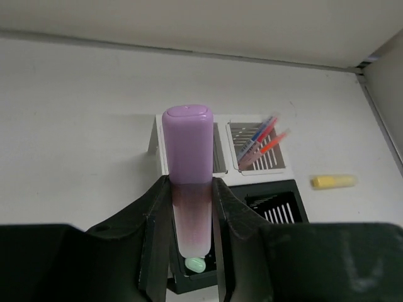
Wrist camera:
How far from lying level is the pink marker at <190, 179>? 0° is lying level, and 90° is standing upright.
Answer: 56°
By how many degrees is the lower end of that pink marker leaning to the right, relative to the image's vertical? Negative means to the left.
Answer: 4
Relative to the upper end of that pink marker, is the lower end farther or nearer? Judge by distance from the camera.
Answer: farther
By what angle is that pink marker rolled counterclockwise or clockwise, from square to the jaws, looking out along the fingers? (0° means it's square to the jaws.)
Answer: 1° CCW
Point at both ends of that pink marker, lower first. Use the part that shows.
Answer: <195, 257> and <185, 105>
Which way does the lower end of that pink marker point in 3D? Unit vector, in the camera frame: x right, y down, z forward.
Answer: [0.02, 0.81, 0.58]
